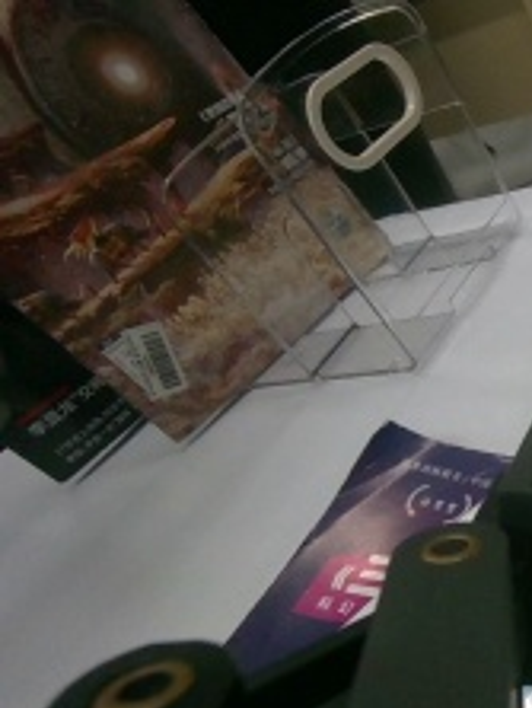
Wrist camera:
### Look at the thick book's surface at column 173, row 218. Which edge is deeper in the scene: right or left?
The right edge

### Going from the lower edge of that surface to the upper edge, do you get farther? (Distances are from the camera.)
Yes

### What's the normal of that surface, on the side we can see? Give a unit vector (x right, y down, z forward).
[0.33, -0.10, -0.94]

